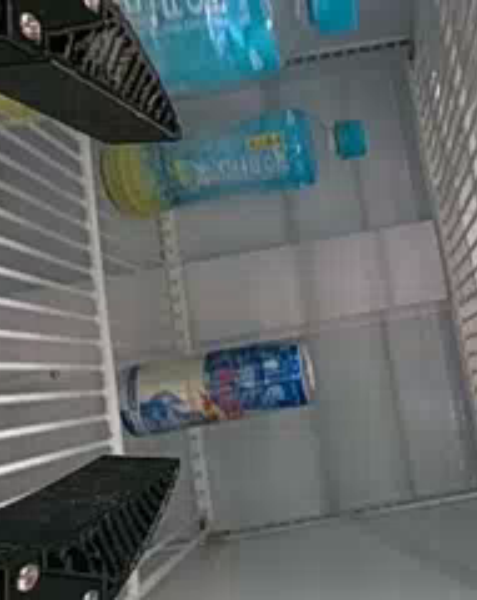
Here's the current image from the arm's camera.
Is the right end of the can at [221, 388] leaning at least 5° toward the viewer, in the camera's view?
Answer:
yes
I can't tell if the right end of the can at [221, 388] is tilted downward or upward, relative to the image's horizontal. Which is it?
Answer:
upward
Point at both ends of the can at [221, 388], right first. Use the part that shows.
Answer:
[311, 368] and [122, 411]
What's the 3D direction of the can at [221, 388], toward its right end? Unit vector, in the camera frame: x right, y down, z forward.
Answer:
x=0.95, y=-0.22, z=-0.23
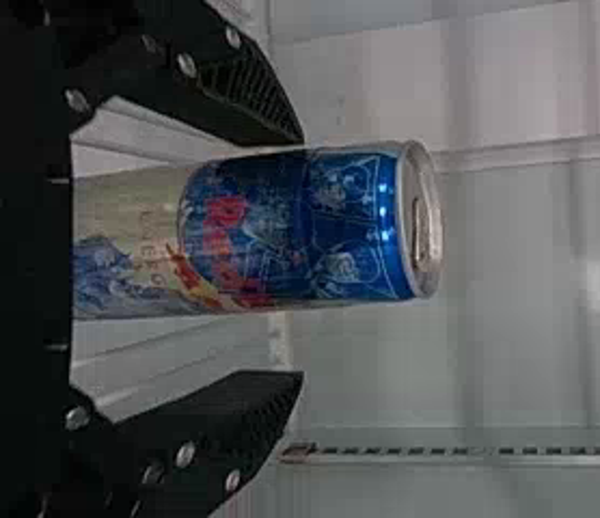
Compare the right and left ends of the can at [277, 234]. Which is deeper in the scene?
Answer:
the left end
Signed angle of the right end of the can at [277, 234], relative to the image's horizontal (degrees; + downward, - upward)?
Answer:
-7
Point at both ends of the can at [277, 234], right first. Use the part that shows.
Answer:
[441, 215] and [64, 259]
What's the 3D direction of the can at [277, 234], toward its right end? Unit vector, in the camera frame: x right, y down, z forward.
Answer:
x=0.88, y=-0.10, z=-0.47
